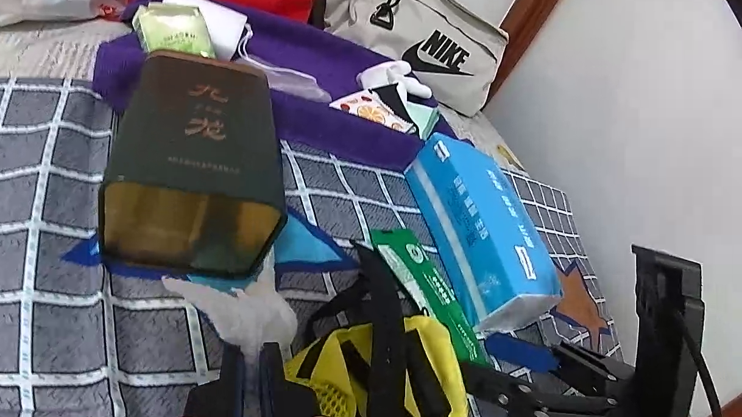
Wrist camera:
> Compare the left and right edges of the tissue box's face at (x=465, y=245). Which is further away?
The left edge.
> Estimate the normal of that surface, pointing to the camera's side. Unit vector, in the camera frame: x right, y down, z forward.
(-0.83, -0.12, -0.55)
